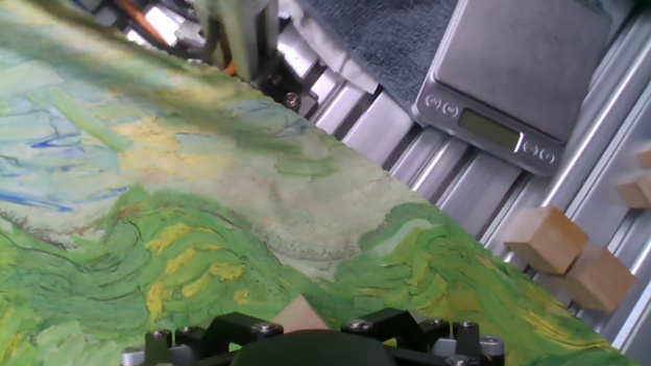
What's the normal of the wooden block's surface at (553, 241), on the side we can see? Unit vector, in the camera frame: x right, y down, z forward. [0.10, -0.11, -0.99]
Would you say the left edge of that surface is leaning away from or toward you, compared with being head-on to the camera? Toward me.
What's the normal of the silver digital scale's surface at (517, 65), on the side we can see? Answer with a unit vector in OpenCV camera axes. [0.13, -0.10, -0.99]
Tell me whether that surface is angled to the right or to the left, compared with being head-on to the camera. To the right.
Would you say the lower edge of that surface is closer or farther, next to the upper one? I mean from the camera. Closer.
